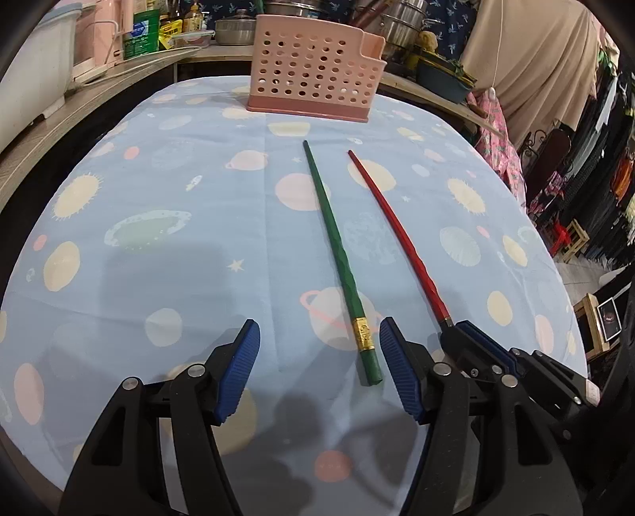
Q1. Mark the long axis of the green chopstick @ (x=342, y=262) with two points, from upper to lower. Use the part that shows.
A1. (x=304, y=140) and (x=376, y=385)

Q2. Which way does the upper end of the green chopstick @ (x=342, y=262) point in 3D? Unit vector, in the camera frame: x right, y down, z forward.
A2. [-0.19, -0.82, 0.55]

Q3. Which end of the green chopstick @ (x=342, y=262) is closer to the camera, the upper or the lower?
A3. lower

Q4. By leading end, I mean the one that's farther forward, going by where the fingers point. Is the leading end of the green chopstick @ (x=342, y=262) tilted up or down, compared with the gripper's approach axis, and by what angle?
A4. 41° up

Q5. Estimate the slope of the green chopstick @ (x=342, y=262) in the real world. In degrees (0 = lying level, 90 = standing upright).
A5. 1°

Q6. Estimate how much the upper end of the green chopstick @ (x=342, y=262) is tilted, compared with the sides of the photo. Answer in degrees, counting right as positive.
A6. -16

